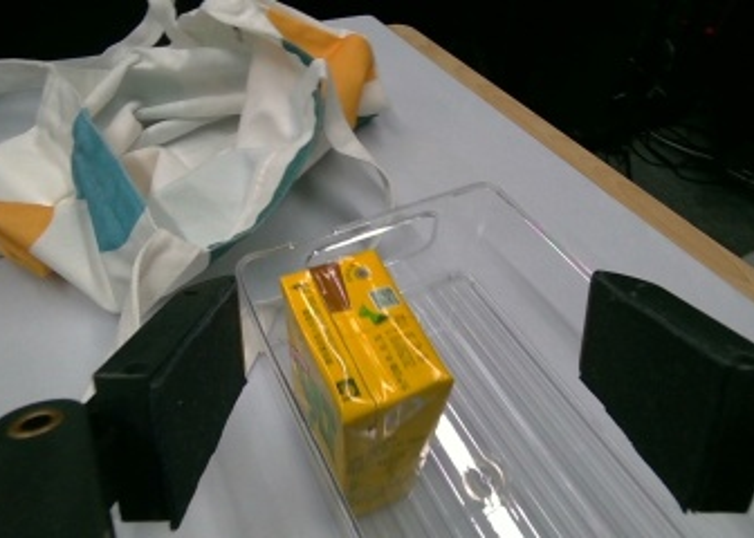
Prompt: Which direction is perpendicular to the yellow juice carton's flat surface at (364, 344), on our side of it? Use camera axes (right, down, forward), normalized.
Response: [0.04, -0.66, -0.75]

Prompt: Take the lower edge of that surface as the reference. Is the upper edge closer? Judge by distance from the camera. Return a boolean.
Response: false

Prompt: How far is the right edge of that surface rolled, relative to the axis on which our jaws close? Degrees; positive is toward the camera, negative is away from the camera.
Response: -1

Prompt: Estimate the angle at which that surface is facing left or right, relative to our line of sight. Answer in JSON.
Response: {"direction": "right", "degrees": 1}

